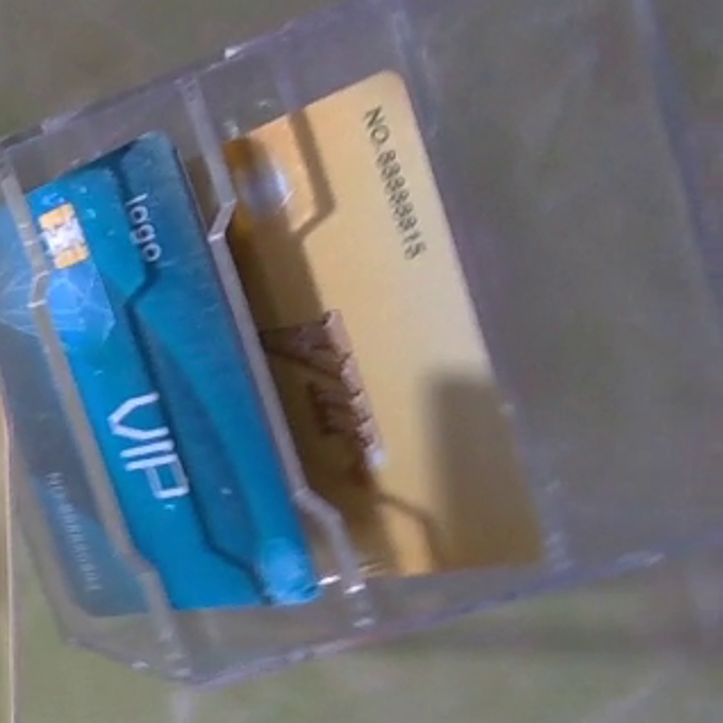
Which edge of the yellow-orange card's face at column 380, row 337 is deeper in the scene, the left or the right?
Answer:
Left
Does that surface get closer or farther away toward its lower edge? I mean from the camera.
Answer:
Farther away
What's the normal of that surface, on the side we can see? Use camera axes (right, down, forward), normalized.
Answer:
x=-0.28, y=0.23, z=-0.93
